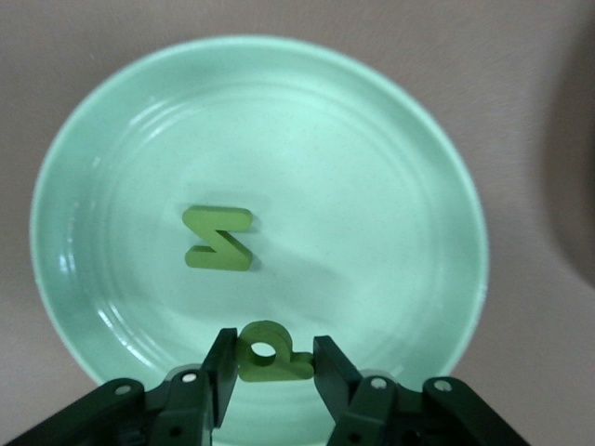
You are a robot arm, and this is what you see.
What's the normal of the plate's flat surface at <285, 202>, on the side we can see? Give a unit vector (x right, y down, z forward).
(-0.05, 0.33, -0.94)
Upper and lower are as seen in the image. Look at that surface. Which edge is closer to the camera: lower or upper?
Upper
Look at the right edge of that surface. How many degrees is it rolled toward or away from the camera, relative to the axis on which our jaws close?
Toward by 3 degrees
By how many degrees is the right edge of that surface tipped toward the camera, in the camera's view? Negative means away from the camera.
5
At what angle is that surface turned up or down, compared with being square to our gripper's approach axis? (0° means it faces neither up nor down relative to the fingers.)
Down by 15 degrees
